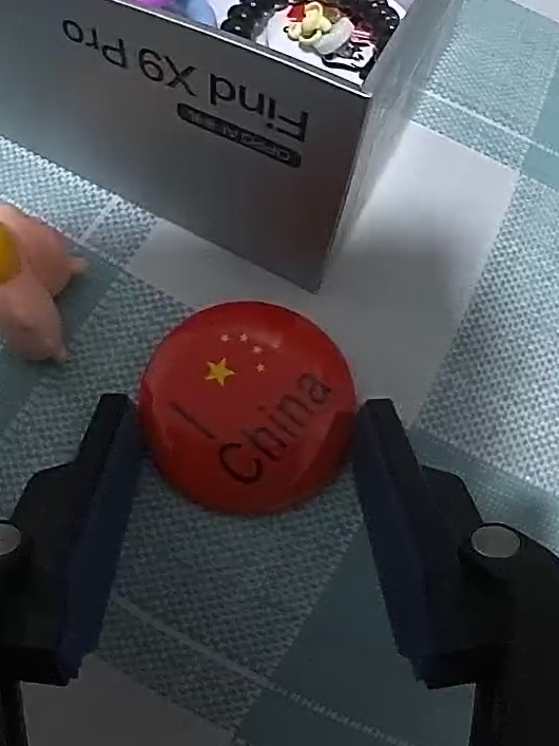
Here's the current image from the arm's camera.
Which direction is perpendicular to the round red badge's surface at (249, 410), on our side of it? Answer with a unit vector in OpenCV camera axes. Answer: (0.11, -0.14, -0.98)
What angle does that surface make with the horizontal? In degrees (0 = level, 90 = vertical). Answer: 10 deg
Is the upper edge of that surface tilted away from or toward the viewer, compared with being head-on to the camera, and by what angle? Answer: 5 deg away
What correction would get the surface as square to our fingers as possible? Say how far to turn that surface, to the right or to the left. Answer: turn it 4 deg left
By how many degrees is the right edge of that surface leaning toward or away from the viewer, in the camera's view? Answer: 4 deg away
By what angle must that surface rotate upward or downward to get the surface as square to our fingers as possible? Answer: turn it 34 deg down
